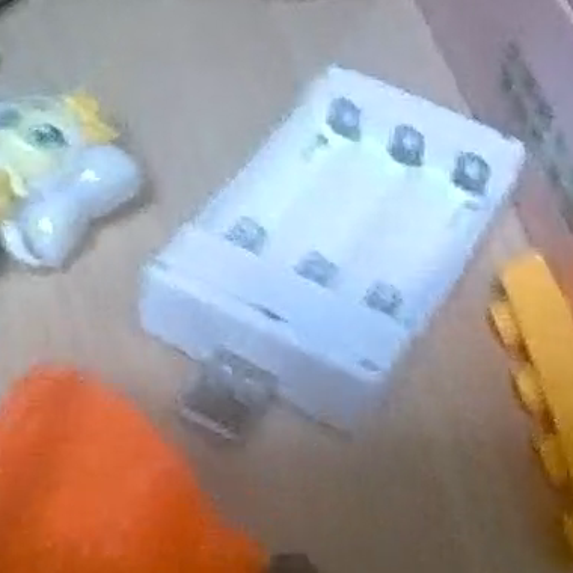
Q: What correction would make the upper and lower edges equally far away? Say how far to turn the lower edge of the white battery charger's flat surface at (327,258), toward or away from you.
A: turn it 45° away from me
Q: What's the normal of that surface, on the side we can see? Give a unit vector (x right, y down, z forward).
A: [0.16, -0.68, -0.72]
